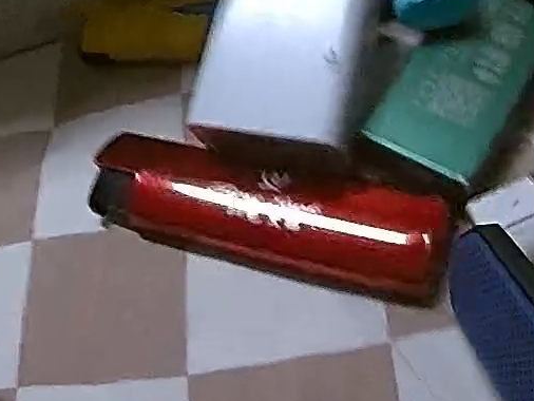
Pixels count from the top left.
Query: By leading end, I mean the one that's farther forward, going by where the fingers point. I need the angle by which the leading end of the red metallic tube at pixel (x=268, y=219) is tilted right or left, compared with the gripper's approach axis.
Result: left by 57°
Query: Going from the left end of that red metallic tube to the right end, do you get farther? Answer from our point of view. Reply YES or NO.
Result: NO
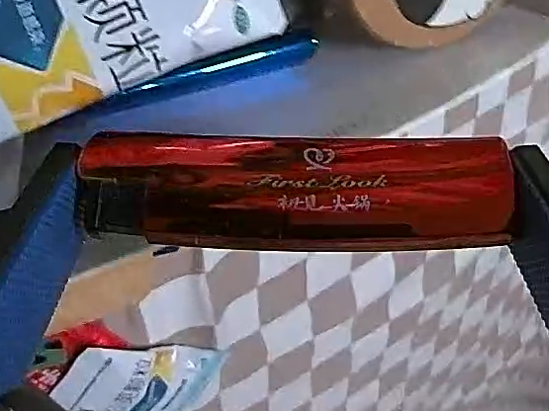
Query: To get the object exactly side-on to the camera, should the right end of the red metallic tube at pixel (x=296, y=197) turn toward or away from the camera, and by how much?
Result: turn it away from the camera by 2°
